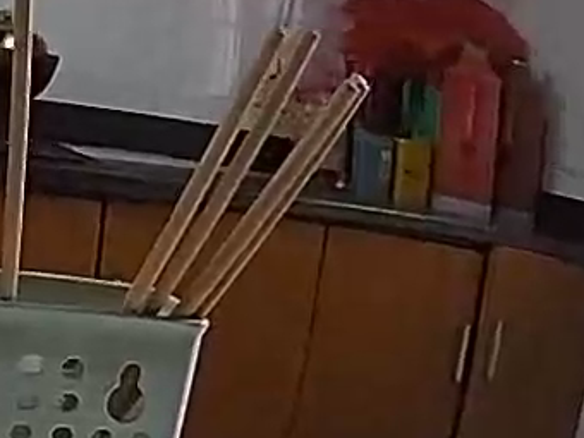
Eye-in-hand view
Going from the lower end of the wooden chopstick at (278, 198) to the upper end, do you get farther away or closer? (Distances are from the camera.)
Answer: closer
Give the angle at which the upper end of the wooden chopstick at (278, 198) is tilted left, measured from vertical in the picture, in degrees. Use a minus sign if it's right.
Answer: -36
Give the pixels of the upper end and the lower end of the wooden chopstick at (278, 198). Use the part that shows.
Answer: (363, 78) and (189, 316)
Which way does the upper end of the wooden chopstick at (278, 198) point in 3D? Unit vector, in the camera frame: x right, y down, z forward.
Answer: (0.62, -0.77, -0.15)
